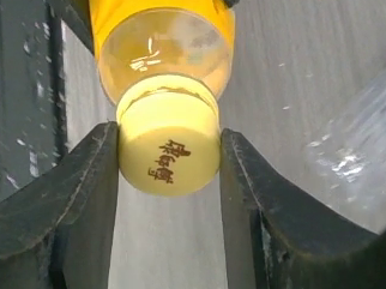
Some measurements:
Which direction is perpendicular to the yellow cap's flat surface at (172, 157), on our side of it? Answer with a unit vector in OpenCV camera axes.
(0.11, 0.58, -0.81)
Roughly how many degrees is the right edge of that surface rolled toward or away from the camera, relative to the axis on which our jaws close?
5 deg away
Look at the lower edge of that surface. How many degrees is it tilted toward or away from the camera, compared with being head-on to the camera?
37 deg away
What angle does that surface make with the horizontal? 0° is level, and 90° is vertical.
42 deg
